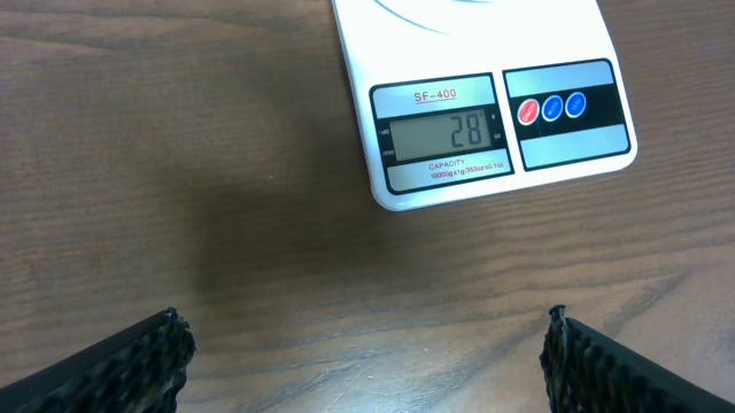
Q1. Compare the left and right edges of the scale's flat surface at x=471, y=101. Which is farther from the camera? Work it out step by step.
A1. Normal (right, down, forward): (0.14, -0.12, -0.98)
Result: the right edge

